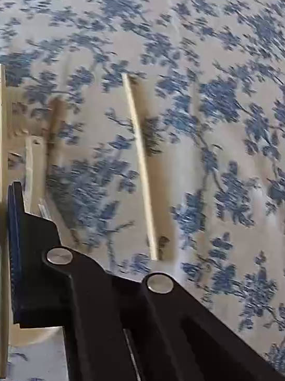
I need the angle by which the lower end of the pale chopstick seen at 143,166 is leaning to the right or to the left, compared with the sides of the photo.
8° right.
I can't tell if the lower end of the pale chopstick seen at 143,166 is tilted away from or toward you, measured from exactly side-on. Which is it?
Toward.
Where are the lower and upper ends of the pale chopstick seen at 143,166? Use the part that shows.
152,261 and 126,72
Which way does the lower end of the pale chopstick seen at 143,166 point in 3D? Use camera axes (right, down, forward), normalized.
[0.12, 0.88, -0.46]
